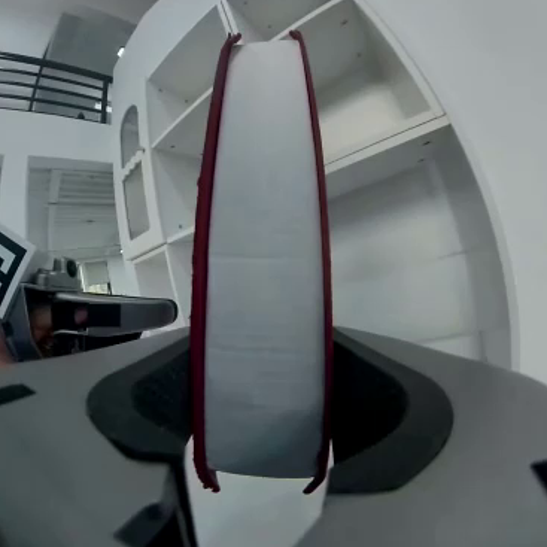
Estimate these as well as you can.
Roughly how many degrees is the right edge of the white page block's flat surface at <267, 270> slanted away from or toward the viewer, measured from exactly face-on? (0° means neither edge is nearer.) away from the viewer by 1°
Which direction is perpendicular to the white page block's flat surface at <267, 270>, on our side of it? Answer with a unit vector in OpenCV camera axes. (0.05, 0.02, -1.00)
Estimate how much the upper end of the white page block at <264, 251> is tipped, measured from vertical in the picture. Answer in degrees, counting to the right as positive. -1
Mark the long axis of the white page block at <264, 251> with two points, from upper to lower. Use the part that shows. <263, 40> and <267, 478>
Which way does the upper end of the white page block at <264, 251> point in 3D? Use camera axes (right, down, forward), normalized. (-0.01, -1.00, -0.02)
